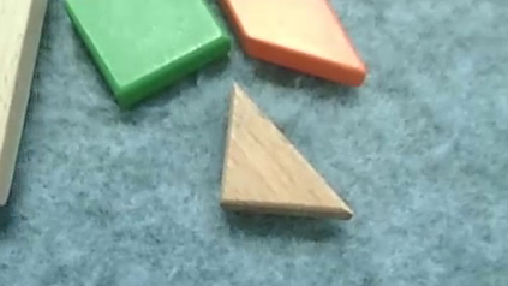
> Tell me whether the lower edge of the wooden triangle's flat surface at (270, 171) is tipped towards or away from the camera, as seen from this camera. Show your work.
Normal (right, down, forward): [0.03, -0.41, -0.91]
Result: Towards the camera
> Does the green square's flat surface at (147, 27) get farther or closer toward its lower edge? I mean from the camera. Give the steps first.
Normal (right, down, forward): [0.04, -0.39, -0.92]
Result: Closer
